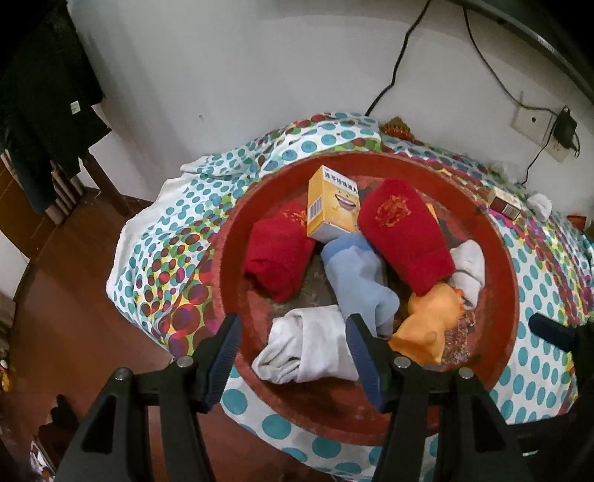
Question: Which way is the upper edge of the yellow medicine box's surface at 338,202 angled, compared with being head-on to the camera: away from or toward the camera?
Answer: Away.

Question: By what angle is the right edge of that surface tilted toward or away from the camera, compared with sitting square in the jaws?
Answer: 26° away.

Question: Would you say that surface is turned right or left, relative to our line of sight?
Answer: Right.

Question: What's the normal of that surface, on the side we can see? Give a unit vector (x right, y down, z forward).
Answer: x=0.46, y=-0.48, z=-0.75

